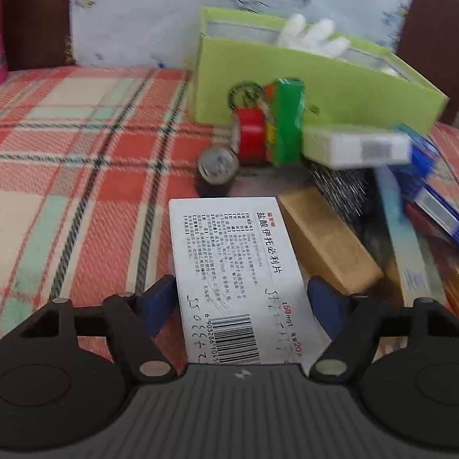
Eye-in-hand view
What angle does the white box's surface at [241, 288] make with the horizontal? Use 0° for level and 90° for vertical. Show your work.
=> Normal (right, down, forward): [0.05, -0.51, -0.86]
Up: [0.15, -0.62, -0.77]
Result: 10 degrees
